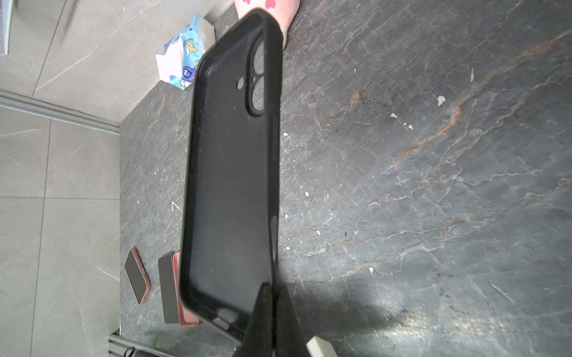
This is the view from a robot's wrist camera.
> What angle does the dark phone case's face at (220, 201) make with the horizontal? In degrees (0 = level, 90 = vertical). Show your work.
Normal (right, down, forward): x=-0.59, y=-0.10, z=-0.80
Up: x=-0.51, y=-0.09, z=-0.85
Result: 6 deg.
